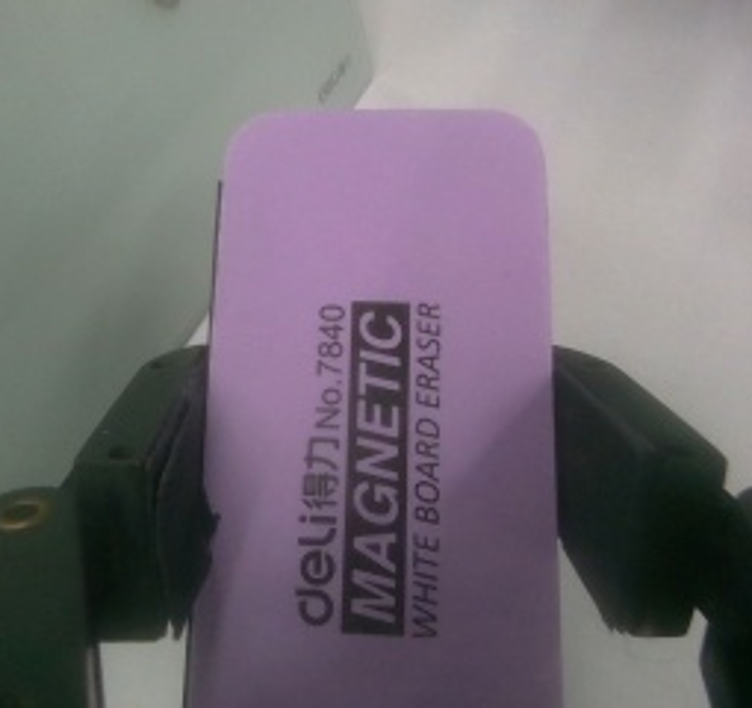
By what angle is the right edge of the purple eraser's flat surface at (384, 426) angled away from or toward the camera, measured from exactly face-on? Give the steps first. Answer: Normal (right, down, forward): [0.05, -0.19, -0.98]
Result: Away from the camera by 4°.
